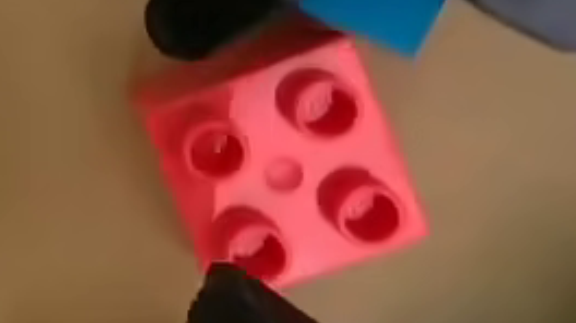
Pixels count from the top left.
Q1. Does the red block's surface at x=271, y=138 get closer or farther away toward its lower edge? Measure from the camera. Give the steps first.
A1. Normal (right, down, forward): (0.28, 0.20, -0.94)
Result: Farther away.

